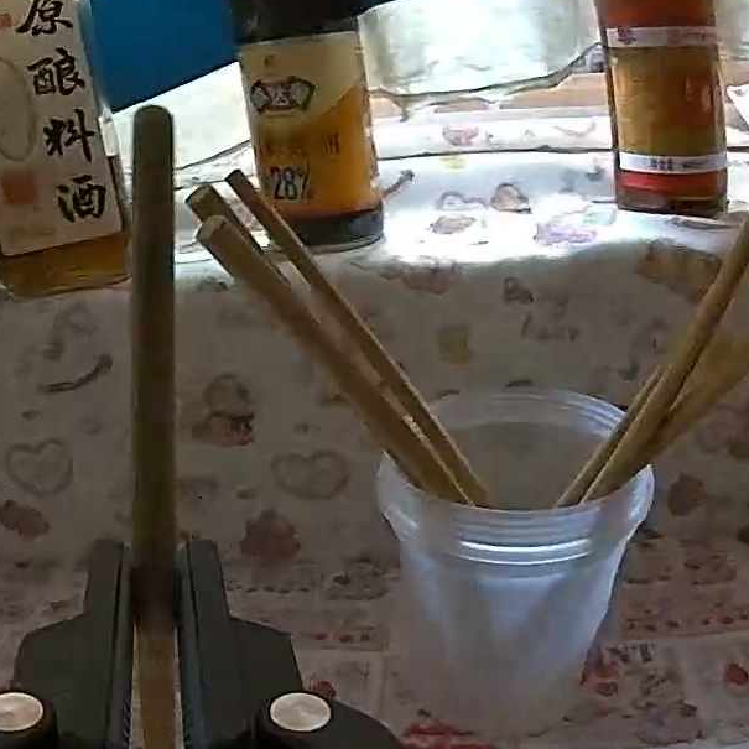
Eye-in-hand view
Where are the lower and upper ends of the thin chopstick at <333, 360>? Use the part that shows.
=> <455, 505> and <207, 219>
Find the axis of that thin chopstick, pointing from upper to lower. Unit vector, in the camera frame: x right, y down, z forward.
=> (0.47, 0.57, 0.67)
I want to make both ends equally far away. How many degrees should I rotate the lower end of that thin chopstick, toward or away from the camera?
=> Turn it 42° toward the camera
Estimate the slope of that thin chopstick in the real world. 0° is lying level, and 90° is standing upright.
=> 54°
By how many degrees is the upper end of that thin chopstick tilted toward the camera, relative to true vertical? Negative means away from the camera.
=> 26
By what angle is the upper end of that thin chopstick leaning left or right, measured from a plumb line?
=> 29° left
